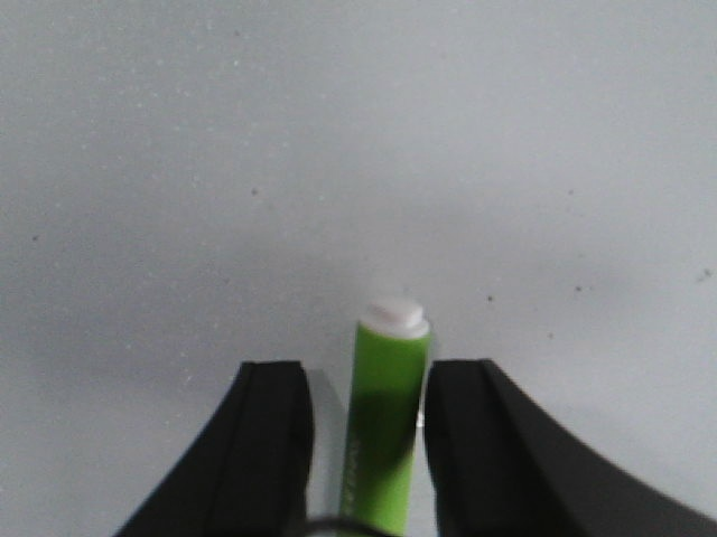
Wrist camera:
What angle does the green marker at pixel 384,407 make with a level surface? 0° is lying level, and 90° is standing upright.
6 degrees.
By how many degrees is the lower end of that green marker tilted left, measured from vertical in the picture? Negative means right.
7
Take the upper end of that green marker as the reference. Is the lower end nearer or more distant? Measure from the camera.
More distant.
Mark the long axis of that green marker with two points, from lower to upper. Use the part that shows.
370,529 and 396,298
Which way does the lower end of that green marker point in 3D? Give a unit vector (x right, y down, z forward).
(-0.09, 0.95, 0.30)
